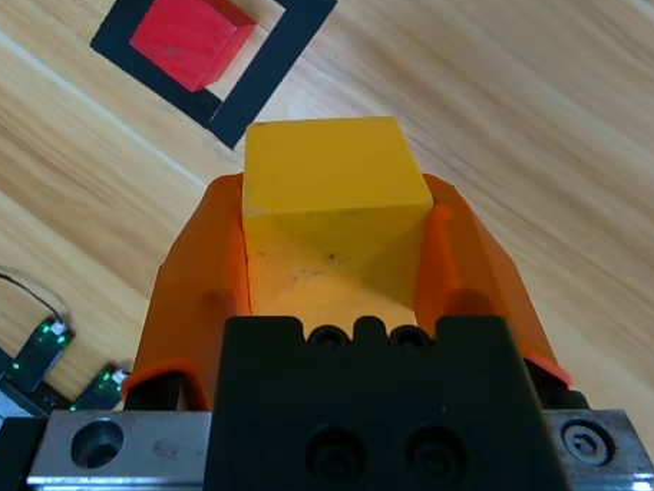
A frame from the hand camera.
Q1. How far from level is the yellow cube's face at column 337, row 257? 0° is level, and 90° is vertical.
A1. 21°

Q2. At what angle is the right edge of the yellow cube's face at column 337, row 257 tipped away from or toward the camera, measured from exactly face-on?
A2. away by 6°

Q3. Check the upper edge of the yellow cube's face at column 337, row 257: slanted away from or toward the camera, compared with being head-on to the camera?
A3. toward

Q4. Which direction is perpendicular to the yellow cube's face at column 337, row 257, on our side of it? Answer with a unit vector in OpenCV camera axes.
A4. x=0.07, y=0.67, z=-0.74

